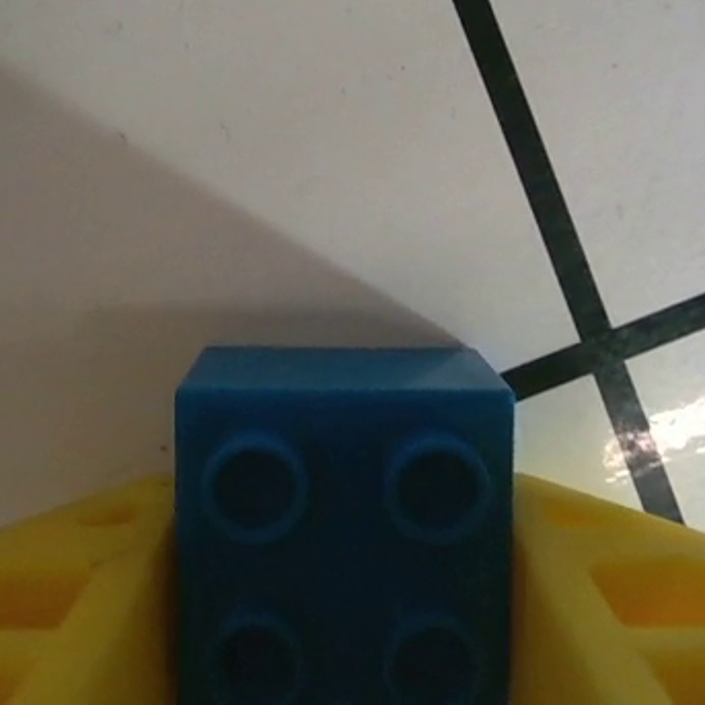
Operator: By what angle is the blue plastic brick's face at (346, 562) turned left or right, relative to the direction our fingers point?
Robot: 0°
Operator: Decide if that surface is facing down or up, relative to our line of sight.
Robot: Down
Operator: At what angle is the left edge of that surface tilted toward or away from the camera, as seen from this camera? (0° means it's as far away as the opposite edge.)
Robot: Toward by 2°
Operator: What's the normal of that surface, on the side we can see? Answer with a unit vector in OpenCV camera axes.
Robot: x=0.03, y=0.22, z=-0.98
